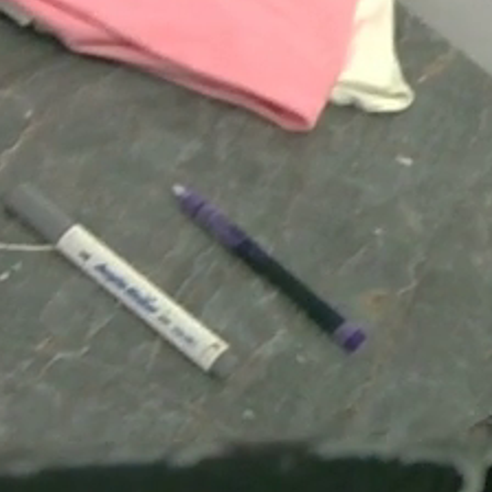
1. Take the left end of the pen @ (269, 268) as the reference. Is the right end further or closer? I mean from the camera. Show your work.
Ends: right (360, 344); left (174, 188)
Axis, left to right (right, down, forward): [0.68, 0.64, -0.36]
Result: closer
